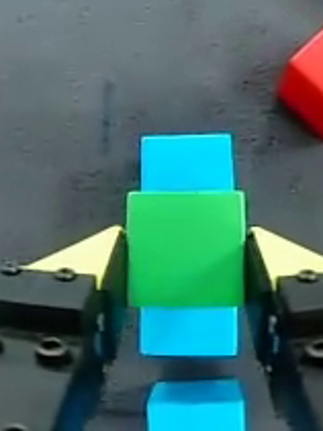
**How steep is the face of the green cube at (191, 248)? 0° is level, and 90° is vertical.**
5 degrees

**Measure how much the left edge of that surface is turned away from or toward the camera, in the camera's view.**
1 degree away from the camera

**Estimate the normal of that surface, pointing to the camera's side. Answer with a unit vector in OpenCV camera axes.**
(-0.08, -0.04, -1.00)

